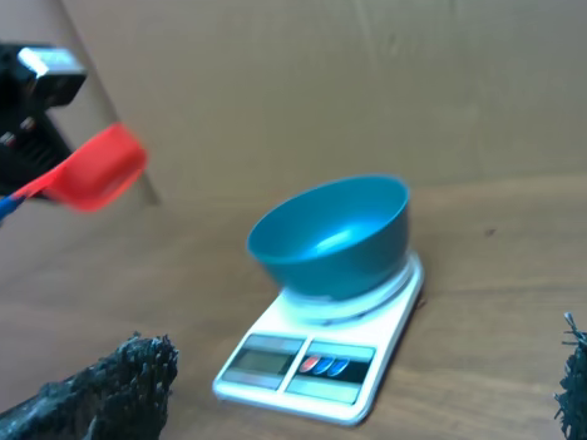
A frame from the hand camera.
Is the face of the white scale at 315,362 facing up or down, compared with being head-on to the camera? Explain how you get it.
Normal (right, down, forward): (-0.39, -0.81, -0.44)
Result: up
